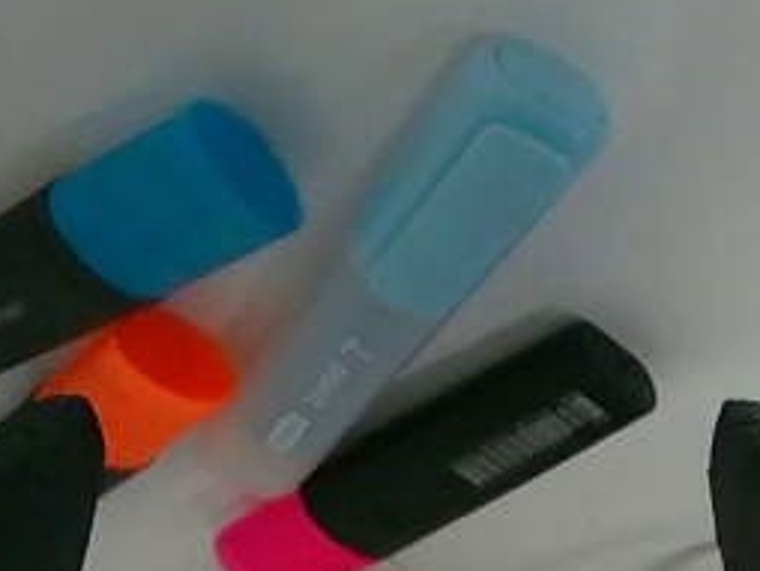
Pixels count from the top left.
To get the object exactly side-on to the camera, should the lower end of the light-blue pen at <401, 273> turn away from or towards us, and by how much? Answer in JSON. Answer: {"turn": "towards", "degrees": 47}
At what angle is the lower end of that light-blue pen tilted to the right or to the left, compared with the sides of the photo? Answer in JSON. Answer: {"direction": "left", "degrees": 37}
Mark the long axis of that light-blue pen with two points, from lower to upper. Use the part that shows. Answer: <236, 489> and <565, 58>
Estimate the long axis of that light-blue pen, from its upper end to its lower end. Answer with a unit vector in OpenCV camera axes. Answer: x=-0.42, y=0.56, z=0.71
